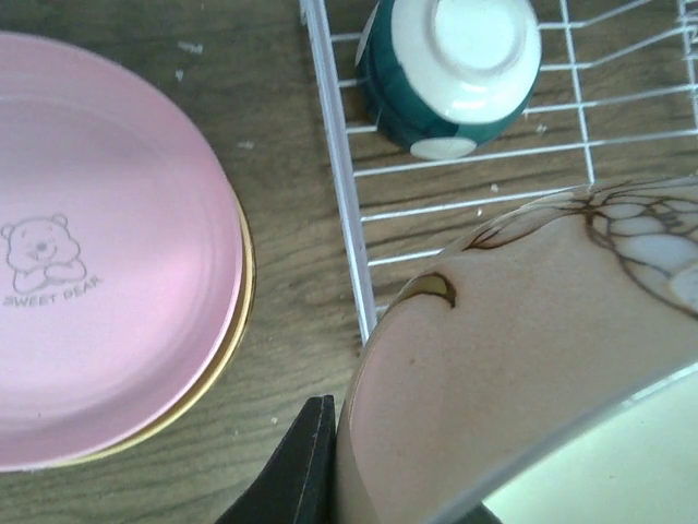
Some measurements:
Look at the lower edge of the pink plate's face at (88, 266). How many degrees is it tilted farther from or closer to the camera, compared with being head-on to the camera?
2° farther

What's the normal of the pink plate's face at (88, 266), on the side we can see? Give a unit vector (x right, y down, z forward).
(0.25, 0.02, -0.97)

